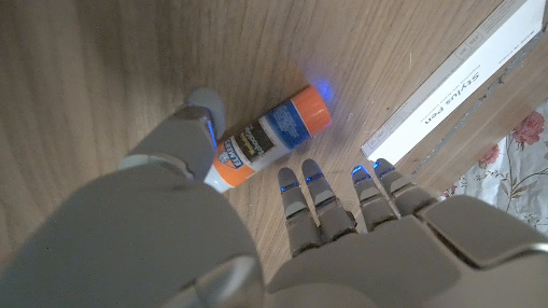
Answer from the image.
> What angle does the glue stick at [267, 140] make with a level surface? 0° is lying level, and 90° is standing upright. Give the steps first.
Ends: right [323, 102]; left [206, 182]
Axis, left to right (right, down, forward): (0.82, -0.54, -0.17)
Up: (0.32, 0.72, -0.61)
Result: 1 degree
